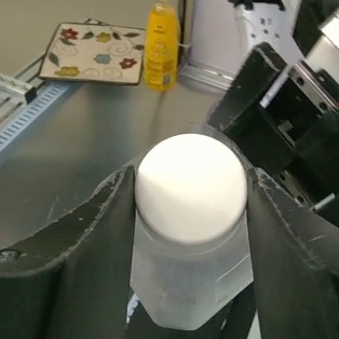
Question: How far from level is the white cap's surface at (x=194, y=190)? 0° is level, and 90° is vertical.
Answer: 21°

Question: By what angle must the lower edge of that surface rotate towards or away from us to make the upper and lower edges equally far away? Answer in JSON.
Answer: {"turn": "away", "degrees": 16}

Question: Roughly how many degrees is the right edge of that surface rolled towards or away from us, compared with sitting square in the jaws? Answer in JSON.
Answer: {"direction": "away", "degrees": 3}

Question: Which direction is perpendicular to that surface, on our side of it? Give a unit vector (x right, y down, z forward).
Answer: (-0.02, -0.33, -0.94)

